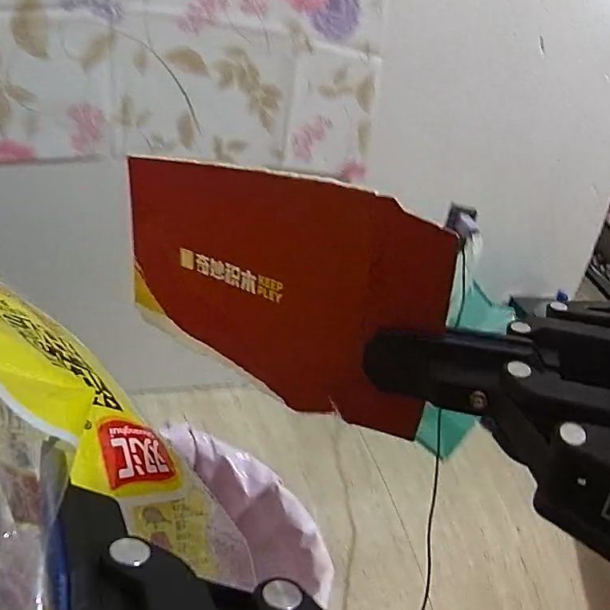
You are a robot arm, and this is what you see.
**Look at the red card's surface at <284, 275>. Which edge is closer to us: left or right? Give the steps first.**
Normal (right, down, forward): (-0.55, 0.27, -0.79)
Result: Right

